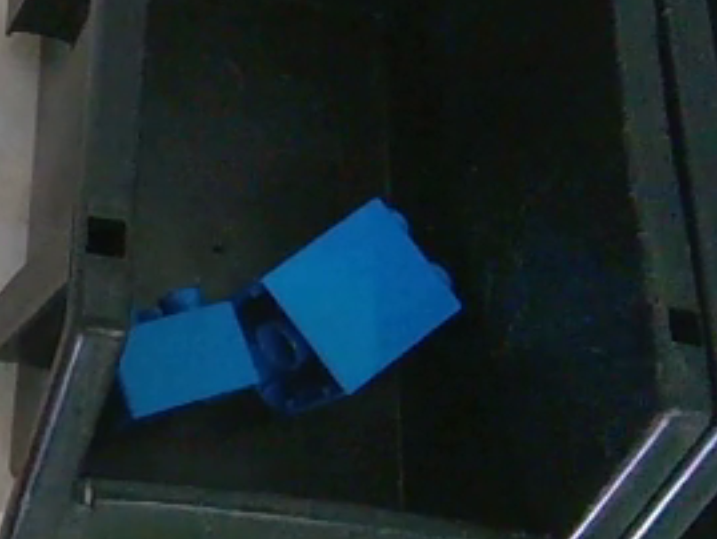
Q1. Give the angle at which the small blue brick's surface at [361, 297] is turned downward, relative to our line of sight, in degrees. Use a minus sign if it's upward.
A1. -21

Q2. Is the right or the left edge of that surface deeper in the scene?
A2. Right.

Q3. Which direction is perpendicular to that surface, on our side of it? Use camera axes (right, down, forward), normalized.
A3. [0.50, -0.32, -0.80]

